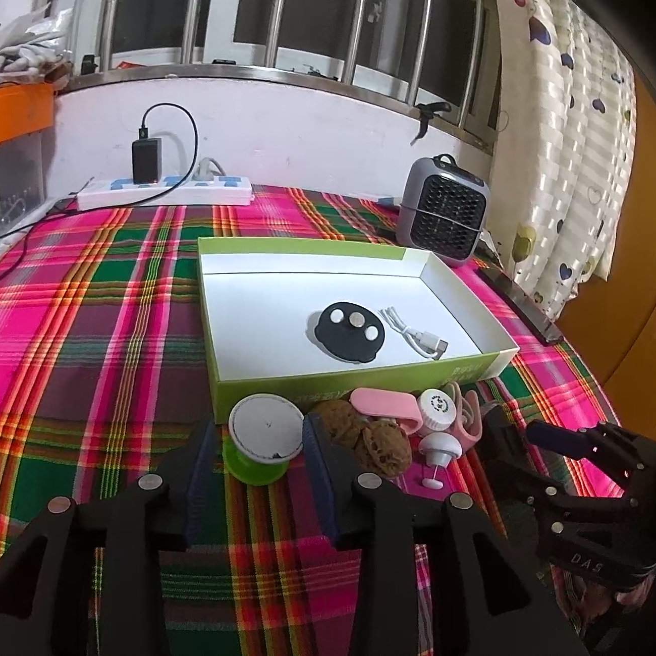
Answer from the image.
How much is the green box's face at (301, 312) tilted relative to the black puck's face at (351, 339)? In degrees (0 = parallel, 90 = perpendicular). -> 32 deg
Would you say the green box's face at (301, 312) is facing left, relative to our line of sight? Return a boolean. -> false
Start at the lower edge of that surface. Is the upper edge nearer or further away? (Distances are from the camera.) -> further away
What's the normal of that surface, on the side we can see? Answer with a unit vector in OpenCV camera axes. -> (0.26, -0.74, -0.62)
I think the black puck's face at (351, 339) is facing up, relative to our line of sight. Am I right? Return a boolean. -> true
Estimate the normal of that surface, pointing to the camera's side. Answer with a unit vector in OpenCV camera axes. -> (0.06, -0.33, -0.94)
